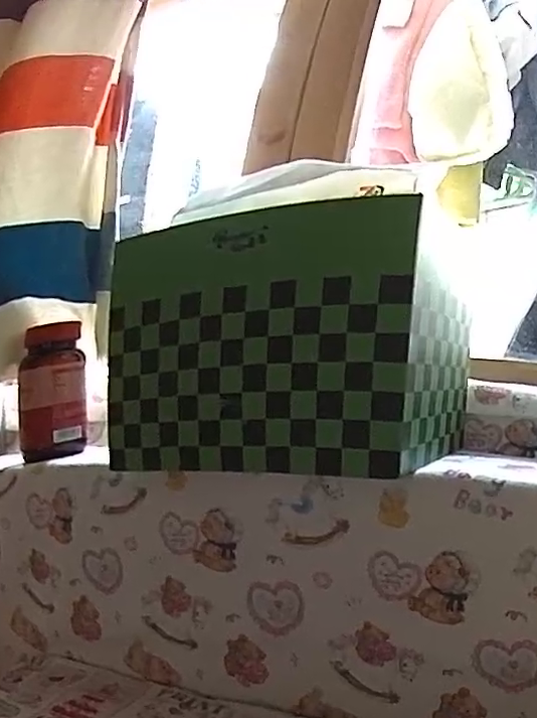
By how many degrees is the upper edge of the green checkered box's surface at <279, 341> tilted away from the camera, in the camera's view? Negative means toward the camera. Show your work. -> Normal (right, down, forward): (-0.49, -0.01, -0.87)
Result: 2
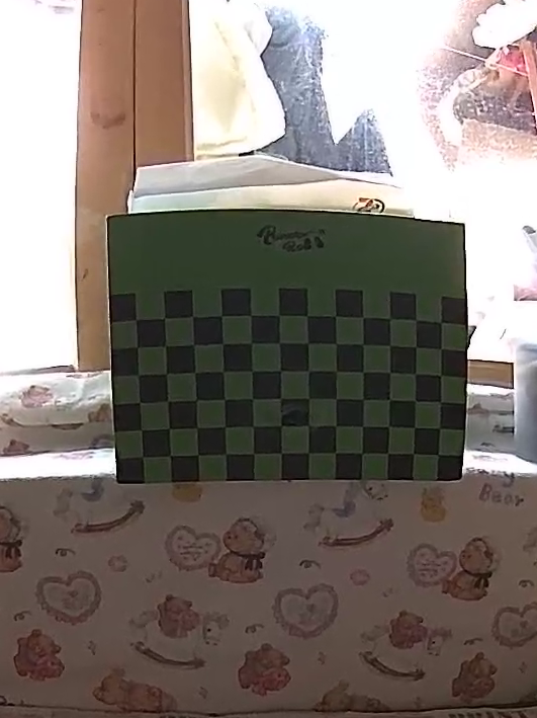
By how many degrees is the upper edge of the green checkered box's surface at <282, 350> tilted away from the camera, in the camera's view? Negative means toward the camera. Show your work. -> Normal (right, down, forward): (0.08, 0.02, -1.00)
Result: -1
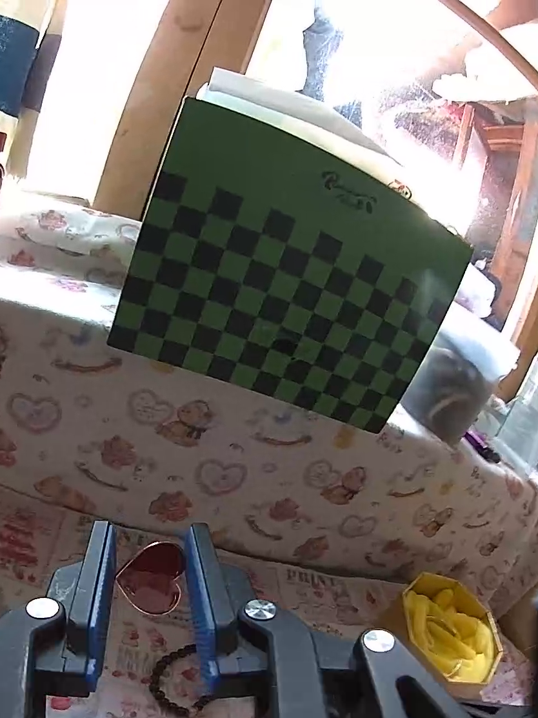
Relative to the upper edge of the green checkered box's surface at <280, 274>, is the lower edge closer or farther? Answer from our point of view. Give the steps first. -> Normal (right, down, forward): (0.21, 0.40, -0.89)
Result: Farther.
